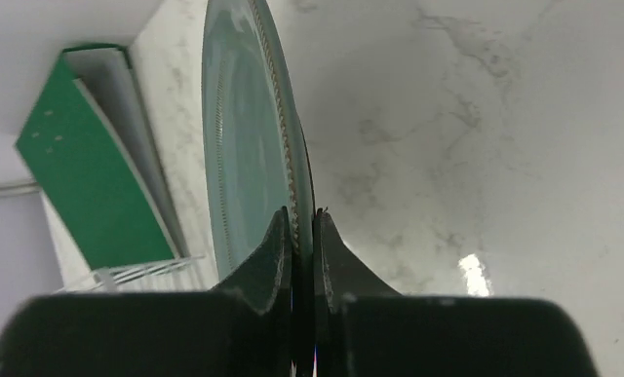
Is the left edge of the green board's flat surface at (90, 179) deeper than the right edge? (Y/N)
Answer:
Y
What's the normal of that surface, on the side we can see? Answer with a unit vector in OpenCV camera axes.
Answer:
(-0.54, 0.43, -0.72)
